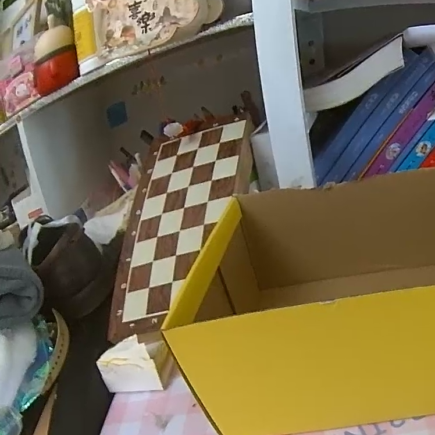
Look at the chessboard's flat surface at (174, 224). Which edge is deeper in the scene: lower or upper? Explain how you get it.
Normal (right, down, forward): (-0.40, -0.57, -0.72)
Result: Upper.

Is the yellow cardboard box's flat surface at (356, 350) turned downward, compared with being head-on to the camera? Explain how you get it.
Normal (right, down, forward): (-0.26, 0.42, -0.87)
Result: Yes.

